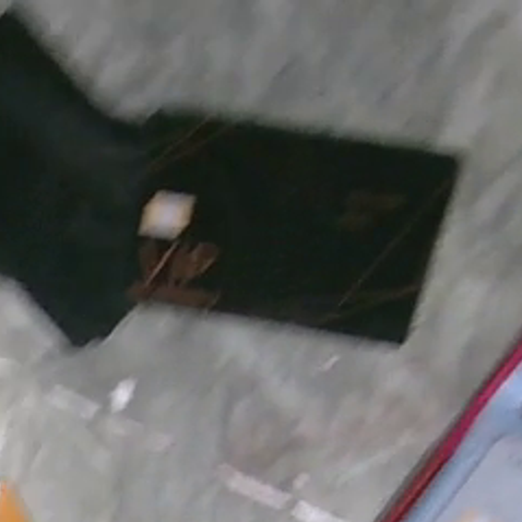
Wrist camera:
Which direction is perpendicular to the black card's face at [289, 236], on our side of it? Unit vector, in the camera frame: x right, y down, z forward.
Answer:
[0.20, 0.05, -0.98]
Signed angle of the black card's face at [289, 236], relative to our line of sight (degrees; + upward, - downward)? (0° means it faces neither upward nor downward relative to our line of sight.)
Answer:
-2
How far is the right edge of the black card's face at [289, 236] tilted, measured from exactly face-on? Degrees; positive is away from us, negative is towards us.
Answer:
13
